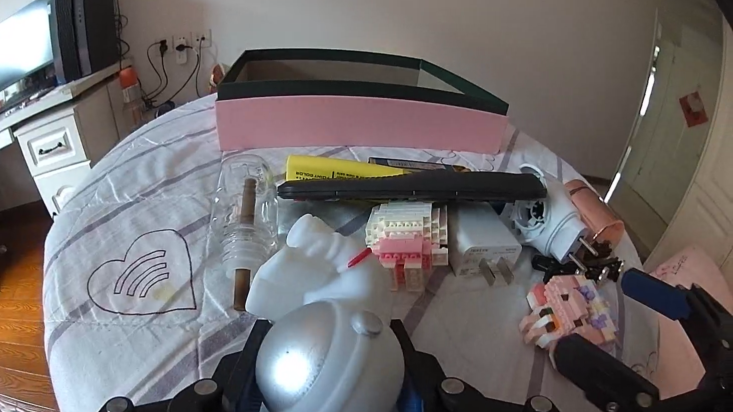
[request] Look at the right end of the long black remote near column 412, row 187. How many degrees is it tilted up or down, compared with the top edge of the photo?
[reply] 2 deg up
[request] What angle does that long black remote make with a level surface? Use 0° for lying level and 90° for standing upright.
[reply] 14 deg
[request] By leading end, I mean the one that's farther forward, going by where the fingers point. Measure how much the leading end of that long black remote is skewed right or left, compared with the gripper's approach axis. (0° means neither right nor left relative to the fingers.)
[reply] 74 deg left
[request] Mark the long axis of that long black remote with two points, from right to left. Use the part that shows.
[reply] column 546, row 188 and column 276, row 195
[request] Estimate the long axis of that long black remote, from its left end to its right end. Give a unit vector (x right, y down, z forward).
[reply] [0.99, -0.04, -0.14]
